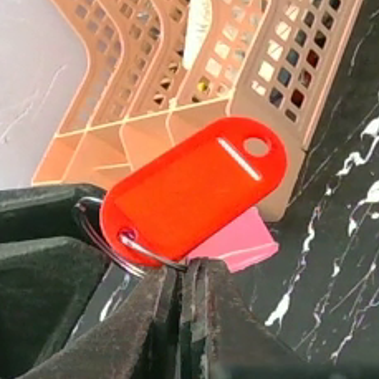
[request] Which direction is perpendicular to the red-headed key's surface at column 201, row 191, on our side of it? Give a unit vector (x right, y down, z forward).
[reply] [0.18, -0.39, -0.90]
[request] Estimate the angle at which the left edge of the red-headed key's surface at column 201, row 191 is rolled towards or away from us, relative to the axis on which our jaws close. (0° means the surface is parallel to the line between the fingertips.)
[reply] 11° towards us
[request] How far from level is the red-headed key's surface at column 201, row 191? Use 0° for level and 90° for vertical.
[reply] 59°
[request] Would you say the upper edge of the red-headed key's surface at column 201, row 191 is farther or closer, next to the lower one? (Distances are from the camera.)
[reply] farther
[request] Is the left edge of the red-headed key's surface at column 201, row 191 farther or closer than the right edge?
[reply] closer
